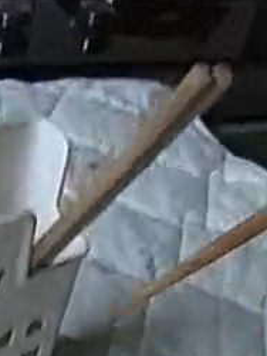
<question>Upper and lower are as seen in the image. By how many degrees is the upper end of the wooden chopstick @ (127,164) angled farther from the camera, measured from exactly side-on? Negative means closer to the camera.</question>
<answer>-44</answer>
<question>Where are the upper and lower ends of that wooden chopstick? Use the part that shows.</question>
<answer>(224,64) and (27,264)</answer>
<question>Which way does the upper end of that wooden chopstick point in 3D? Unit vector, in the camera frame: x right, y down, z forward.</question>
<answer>(0.52, -0.51, -0.68)</answer>
